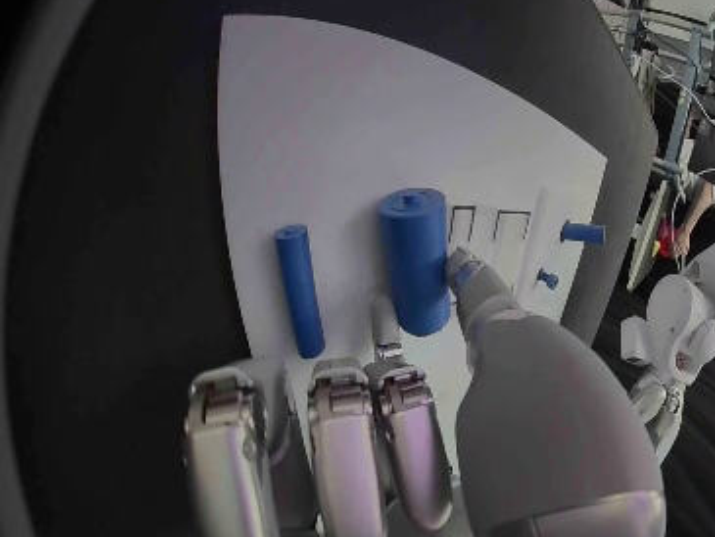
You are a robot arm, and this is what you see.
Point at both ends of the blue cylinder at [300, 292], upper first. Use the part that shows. [289, 225] and [314, 356]
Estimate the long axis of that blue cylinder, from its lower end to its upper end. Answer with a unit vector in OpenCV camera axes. x=-0.11, y=-0.92, z=-0.38
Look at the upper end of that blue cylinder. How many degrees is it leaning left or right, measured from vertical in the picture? 11 degrees left
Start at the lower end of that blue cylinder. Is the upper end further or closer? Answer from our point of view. closer
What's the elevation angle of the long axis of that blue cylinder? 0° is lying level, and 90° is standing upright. 1 degree
